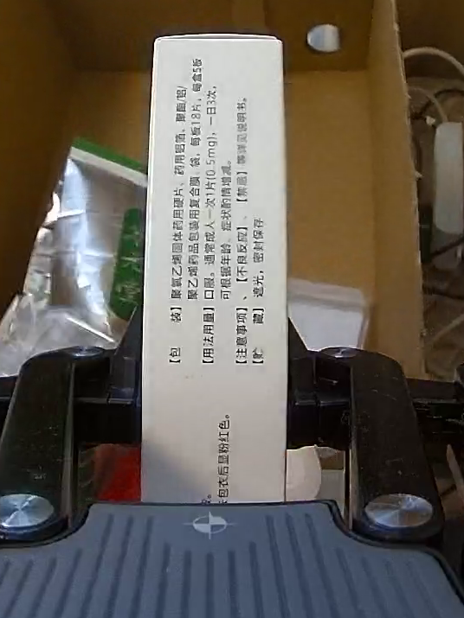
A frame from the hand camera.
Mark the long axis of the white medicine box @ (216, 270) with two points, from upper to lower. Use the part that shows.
(216, 34) and (216, 504)
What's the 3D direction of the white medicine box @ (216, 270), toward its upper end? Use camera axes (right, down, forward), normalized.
x=-0.01, y=-0.99, z=0.12
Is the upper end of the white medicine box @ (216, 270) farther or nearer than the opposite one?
farther
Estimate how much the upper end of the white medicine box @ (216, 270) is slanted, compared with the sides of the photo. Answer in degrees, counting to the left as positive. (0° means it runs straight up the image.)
0
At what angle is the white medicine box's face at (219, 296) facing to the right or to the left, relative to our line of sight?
1° to the right
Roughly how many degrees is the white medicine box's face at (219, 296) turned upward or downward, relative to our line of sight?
8° upward
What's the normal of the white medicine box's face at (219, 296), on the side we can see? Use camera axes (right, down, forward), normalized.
x=0.03, y=-0.11, z=-0.99
